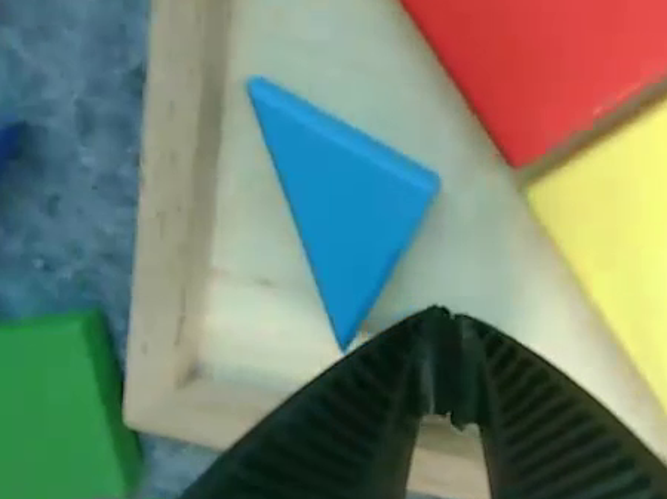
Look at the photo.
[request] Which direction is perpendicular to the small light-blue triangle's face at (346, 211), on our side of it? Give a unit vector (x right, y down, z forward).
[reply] x=-0.29, y=0.28, z=-0.91
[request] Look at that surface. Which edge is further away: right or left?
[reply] Left
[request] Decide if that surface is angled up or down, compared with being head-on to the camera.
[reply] Down
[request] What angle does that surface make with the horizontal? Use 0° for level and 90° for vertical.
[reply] 1 degree
